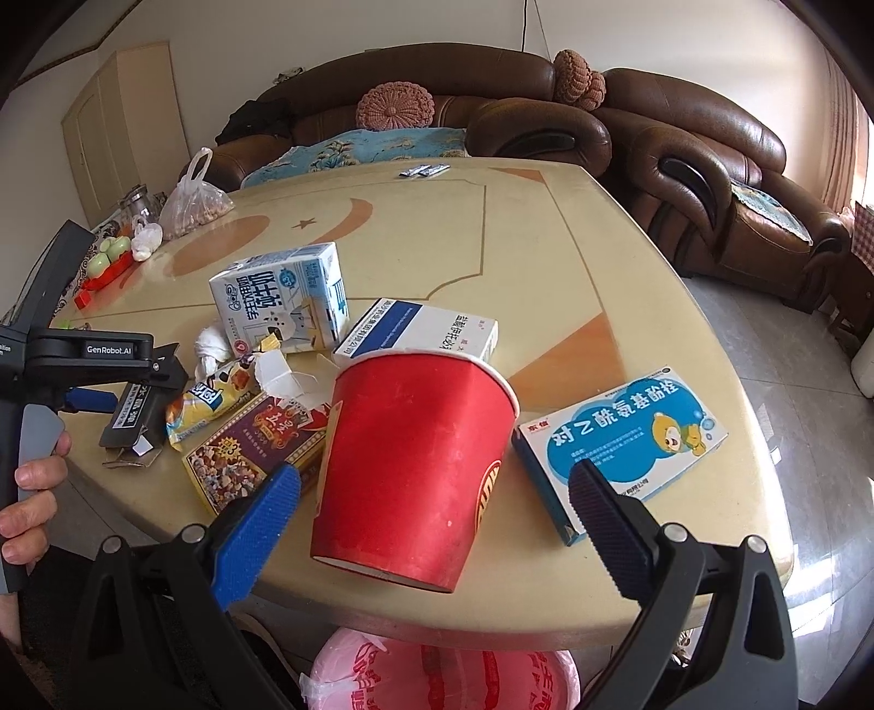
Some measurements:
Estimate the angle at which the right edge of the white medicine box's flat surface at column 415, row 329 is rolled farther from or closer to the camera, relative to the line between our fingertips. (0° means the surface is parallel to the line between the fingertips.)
closer by 4 deg

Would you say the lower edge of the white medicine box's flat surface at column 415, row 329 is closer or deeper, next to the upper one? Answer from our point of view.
closer

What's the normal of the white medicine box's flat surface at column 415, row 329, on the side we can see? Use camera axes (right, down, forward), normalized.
[-0.05, -0.71, -0.70]

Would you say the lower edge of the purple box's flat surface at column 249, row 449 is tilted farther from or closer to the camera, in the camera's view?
closer

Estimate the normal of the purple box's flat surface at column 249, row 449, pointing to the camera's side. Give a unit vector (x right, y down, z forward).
[-0.05, -0.72, -0.69]

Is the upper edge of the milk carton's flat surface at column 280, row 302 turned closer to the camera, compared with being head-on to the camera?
yes

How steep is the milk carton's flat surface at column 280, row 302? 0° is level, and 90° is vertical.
77 deg

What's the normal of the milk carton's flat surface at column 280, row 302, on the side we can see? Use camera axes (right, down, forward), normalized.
[0.06, 0.52, -0.85]

